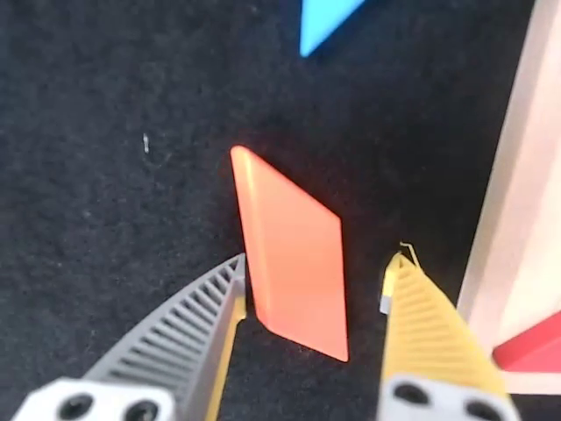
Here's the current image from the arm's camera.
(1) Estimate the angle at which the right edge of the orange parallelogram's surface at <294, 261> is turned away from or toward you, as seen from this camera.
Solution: 7 deg away
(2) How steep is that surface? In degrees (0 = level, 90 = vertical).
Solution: 4 deg
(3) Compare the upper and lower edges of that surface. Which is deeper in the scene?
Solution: Lower
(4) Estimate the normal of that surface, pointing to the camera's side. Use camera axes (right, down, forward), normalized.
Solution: (0.07, 0.46, -0.89)
